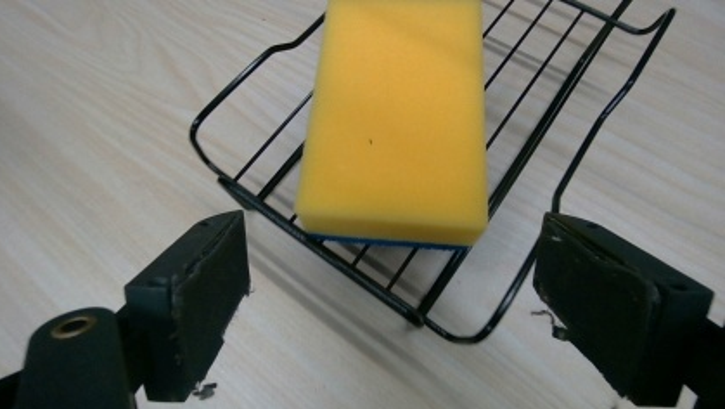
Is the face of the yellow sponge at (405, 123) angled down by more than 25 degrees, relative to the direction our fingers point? no
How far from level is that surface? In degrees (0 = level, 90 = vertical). 3 degrees
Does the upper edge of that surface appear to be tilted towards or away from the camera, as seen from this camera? away
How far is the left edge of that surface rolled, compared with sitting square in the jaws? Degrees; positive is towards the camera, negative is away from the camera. -2
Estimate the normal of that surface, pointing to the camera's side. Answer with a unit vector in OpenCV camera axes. x=-0.01, y=-0.35, z=-0.94
